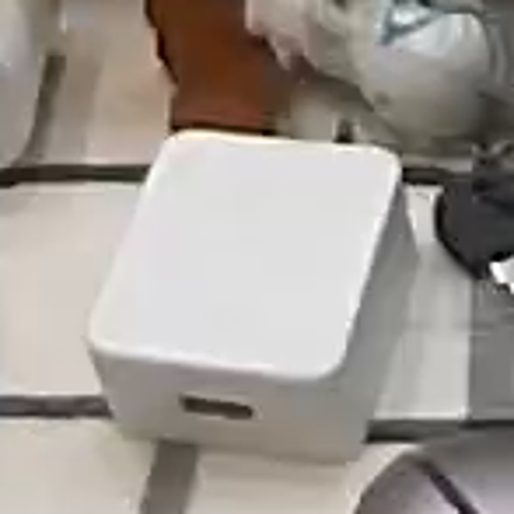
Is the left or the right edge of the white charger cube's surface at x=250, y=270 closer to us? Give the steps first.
Normal (right, down, forward): x=-0.17, y=-0.67, z=-0.72
Result: right

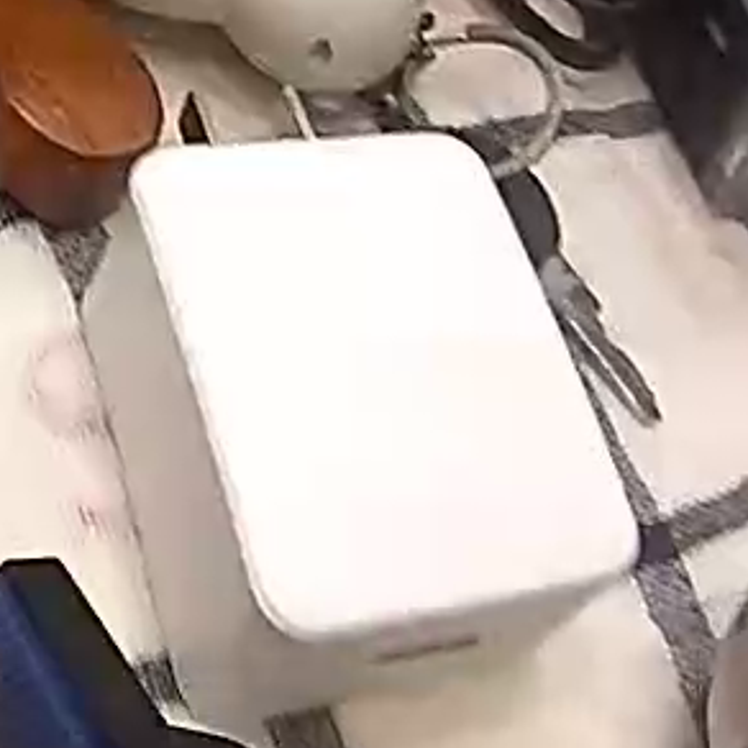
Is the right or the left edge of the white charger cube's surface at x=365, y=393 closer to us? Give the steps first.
Normal (right, down, forward): x=0.38, y=-0.52, z=-0.76
Result: left

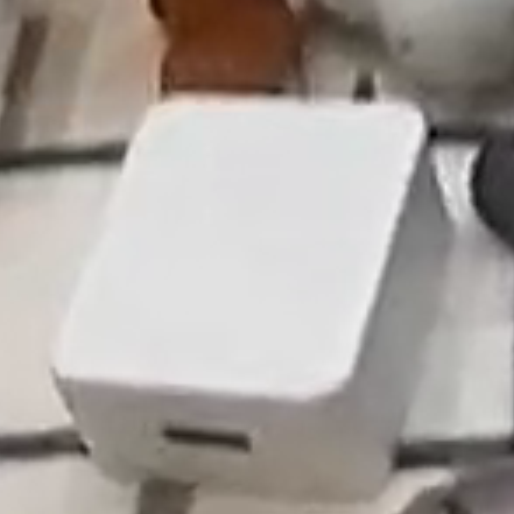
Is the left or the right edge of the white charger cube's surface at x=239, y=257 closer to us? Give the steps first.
Normal (right, down, forward): x=-0.25, y=-0.65, z=-0.72
Result: right

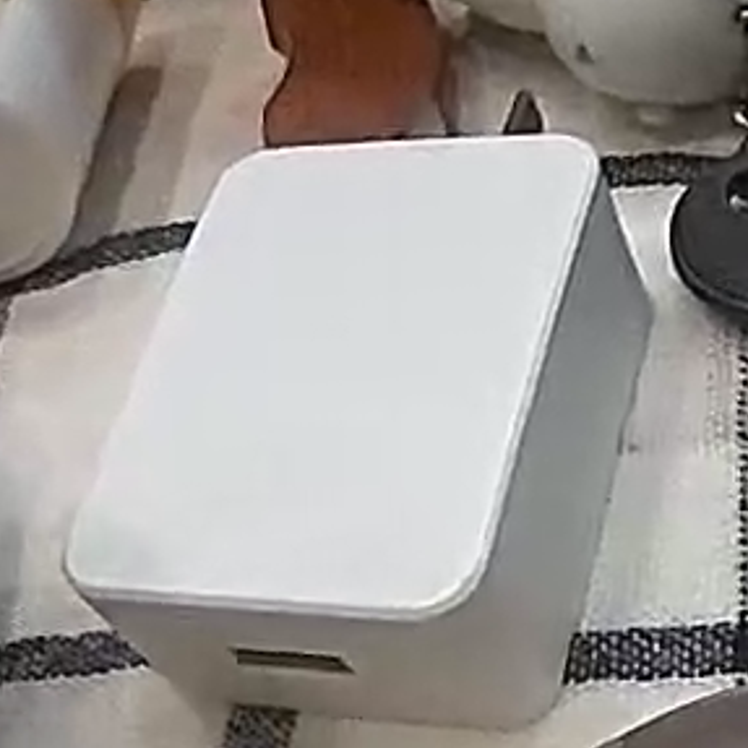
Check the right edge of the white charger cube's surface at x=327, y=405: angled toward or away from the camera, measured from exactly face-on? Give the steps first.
Normal (right, down, forward): x=-0.37, y=-0.57, z=-0.73
Result: toward

